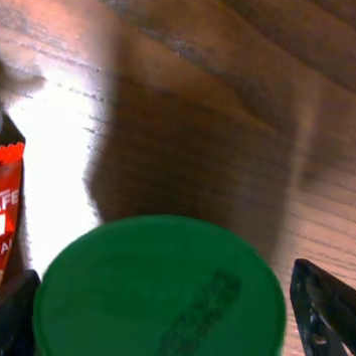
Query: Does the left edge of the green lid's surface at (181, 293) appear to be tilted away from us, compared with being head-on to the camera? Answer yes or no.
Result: No.
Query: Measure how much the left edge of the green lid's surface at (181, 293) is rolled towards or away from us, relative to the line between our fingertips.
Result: Towards by 6 deg.
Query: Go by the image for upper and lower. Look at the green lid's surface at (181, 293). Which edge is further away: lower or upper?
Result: Upper.
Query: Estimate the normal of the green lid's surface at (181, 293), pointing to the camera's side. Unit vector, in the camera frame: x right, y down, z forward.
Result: x=0.14, y=-0.69, z=-0.71
